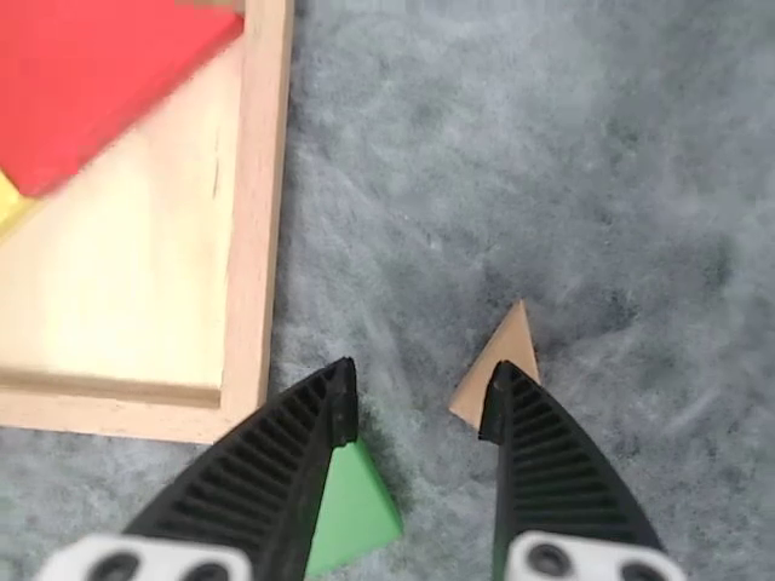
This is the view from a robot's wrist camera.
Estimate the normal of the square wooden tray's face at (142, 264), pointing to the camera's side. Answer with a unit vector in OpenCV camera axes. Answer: (-0.01, 0.10, -0.99)
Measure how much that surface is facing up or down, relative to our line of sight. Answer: down by 4 degrees
